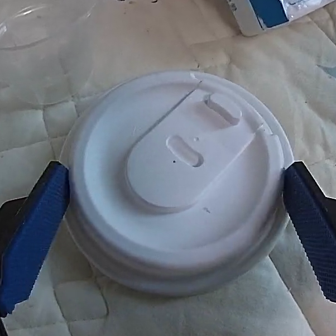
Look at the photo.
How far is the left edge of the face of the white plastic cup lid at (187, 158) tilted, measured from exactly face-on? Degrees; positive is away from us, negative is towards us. -3
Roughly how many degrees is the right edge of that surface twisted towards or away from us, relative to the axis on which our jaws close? Away by 1 deg
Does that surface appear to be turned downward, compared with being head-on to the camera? No
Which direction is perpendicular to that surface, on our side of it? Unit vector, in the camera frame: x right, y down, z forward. [0.00, -0.32, -0.95]
